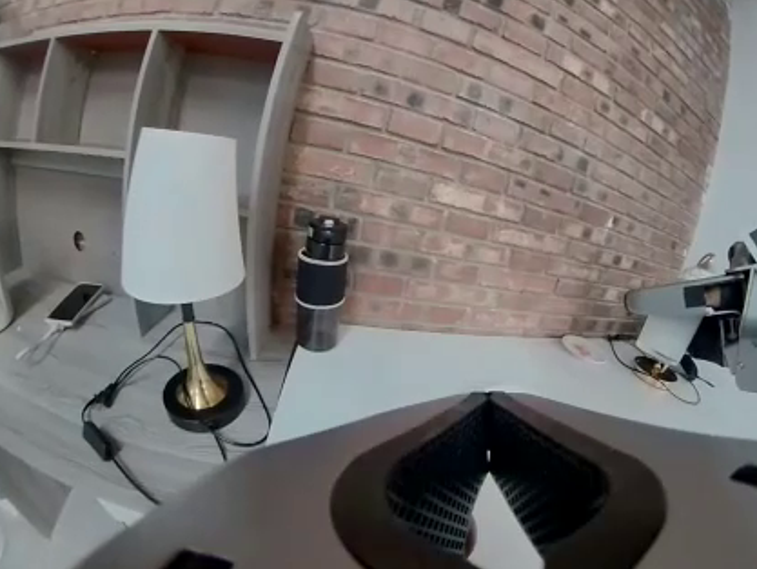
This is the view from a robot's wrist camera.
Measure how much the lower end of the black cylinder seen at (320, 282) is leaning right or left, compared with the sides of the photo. Left by 6 degrees.
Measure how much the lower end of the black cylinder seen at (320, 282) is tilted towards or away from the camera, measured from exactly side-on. Away from the camera by 22 degrees.
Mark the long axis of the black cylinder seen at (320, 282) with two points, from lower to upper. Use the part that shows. (315, 350) and (330, 216)
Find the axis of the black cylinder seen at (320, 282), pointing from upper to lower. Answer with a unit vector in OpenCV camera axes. [-0.16, 0.93, 0.33]
